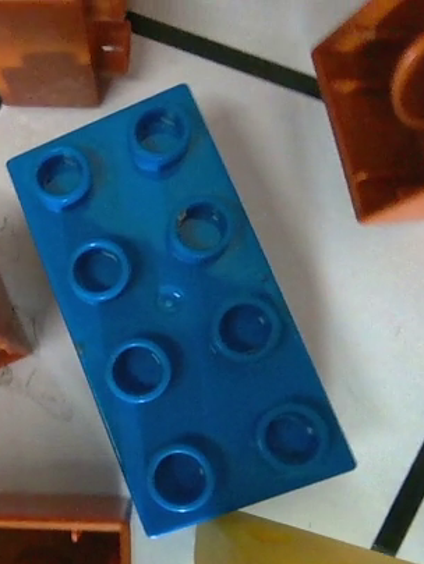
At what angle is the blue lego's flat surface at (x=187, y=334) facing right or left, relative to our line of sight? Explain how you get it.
Normal (right, down, forward): [0.10, -0.19, -0.98]
Result: right by 4°

